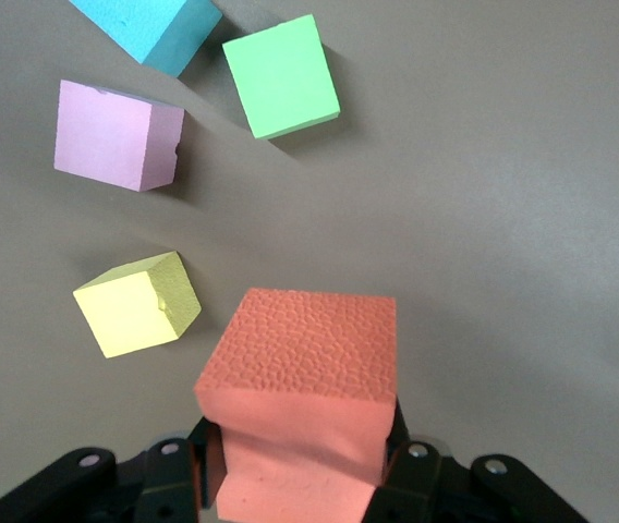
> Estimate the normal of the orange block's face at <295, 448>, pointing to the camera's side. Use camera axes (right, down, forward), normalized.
x=-0.17, y=0.42, z=-0.89
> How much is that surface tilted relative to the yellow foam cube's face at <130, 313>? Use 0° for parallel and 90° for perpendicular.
11°
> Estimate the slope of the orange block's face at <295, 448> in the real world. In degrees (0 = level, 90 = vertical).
10°
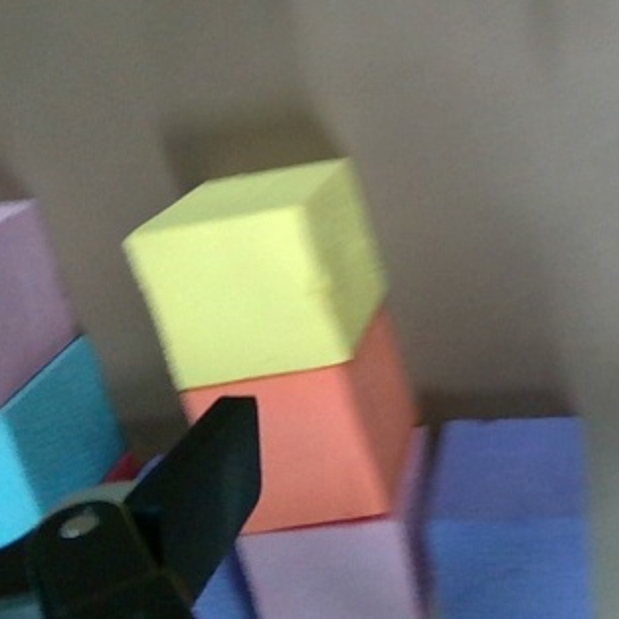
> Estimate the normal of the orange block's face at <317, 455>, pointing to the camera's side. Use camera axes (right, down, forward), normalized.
x=-0.26, y=0.45, z=-0.86
